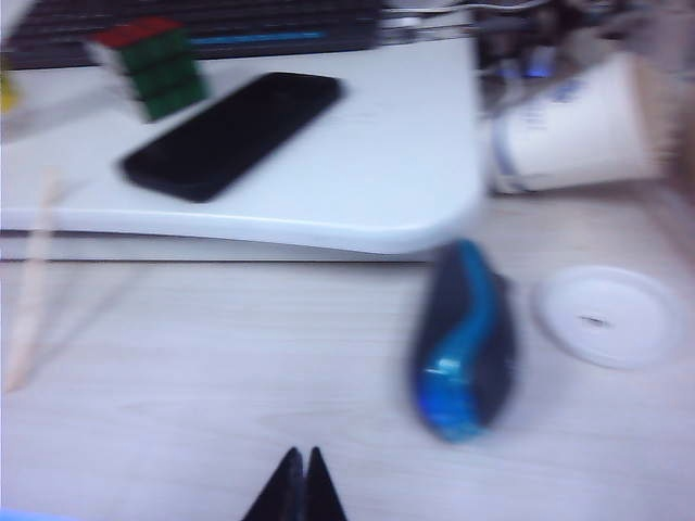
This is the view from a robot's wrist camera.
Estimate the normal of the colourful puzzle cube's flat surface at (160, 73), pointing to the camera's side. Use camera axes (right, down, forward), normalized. x=0.66, y=0.42, z=-0.62
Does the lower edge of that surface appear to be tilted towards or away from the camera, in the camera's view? Away
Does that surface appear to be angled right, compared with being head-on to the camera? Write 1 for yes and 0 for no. 1
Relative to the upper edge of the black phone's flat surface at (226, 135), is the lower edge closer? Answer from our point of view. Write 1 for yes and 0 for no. 1
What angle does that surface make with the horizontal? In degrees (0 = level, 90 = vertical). 0 degrees
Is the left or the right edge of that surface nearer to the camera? Right
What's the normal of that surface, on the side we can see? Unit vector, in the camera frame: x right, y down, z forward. x=-0.13, y=-0.74, z=-0.66
